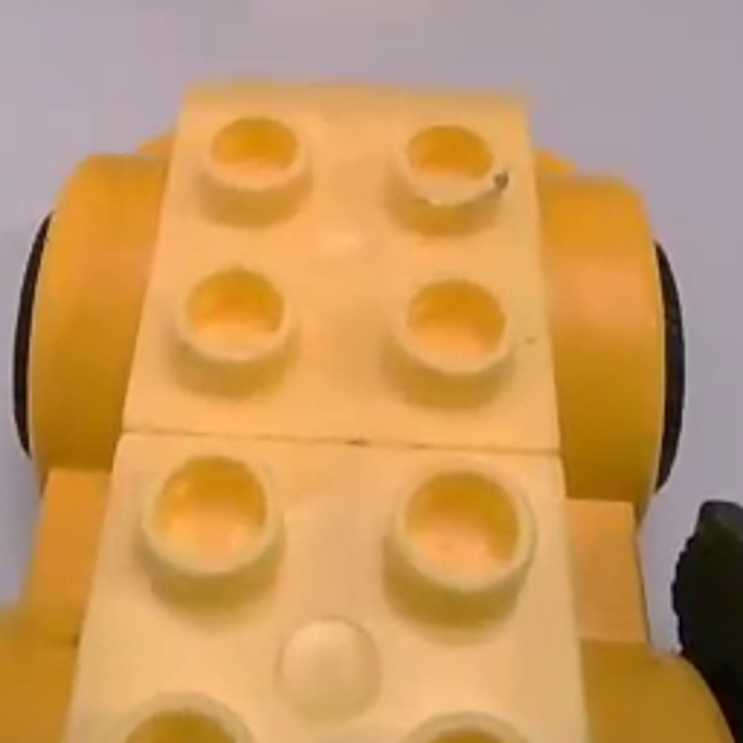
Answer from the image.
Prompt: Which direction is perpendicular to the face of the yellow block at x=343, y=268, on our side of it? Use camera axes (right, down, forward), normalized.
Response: x=0.05, y=-0.50, z=-0.86

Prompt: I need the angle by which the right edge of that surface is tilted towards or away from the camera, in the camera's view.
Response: away by 2 degrees

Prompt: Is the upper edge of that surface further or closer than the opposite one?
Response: further

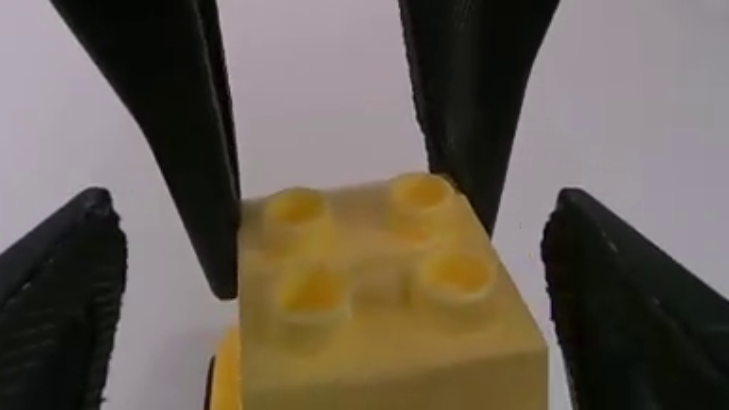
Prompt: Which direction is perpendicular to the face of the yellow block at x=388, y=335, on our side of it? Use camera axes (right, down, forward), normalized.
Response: x=-0.08, y=-0.72, z=-0.68

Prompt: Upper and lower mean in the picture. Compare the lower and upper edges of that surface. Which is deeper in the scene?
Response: upper

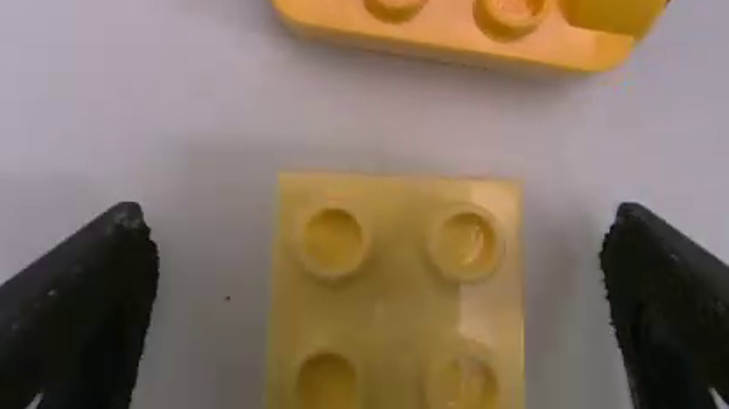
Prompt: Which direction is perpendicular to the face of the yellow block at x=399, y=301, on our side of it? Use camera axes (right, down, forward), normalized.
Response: x=0.02, y=0.02, z=-1.00

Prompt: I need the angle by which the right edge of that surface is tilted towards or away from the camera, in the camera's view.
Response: away by 4 degrees

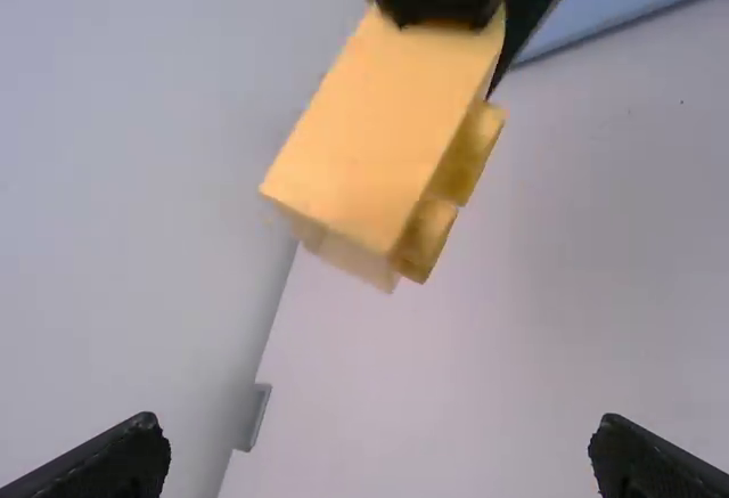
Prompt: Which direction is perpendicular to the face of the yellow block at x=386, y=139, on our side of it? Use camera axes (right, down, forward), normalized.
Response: x=-0.04, y=-0.23, z=-0.97

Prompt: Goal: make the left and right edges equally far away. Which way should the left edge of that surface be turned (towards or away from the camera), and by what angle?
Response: 0 degrees

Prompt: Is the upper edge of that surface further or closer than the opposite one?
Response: further

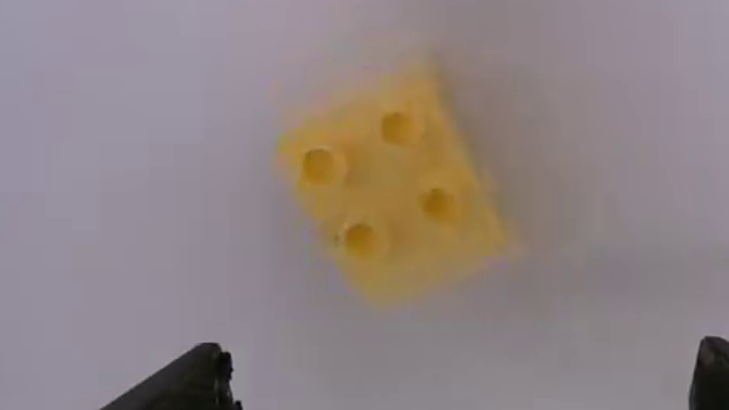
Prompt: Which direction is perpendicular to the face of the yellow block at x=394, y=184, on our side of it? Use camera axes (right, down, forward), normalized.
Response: x=-0.11, y=0.34, z=-0.93

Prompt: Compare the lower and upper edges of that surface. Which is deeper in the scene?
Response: lower

